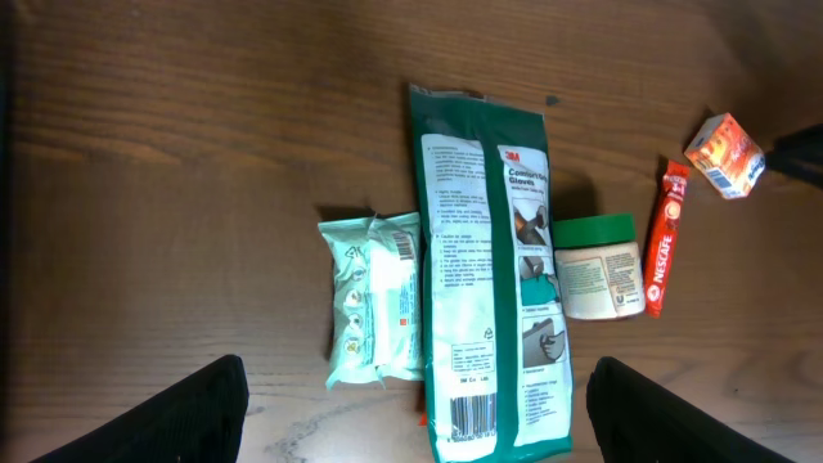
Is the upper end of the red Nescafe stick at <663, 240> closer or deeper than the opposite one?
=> deeper
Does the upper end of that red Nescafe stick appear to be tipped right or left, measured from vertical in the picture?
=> right
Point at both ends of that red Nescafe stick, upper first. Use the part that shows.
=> <678, 161> and <648, 316>
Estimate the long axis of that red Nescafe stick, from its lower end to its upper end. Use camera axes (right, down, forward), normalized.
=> [0.25, -0.97, 0.09]
